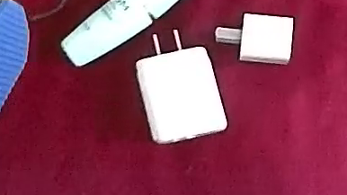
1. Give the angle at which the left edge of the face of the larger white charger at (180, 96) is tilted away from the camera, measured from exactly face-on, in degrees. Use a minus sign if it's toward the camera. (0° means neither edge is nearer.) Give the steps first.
Normal (right, down, forward): (-0.11, -0.07, -0.99)
Result: 6
